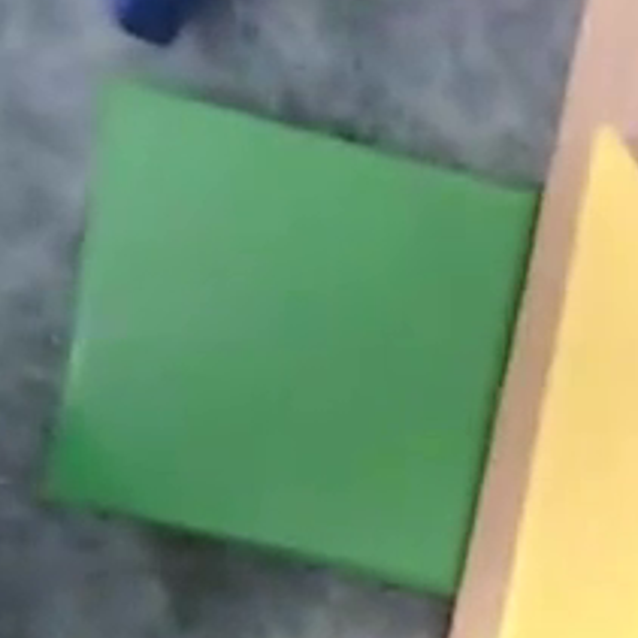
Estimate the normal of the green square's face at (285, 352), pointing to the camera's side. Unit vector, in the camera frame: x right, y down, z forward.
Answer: [-0.34, -0.05, -0.94]
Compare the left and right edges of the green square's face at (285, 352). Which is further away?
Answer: the left edge
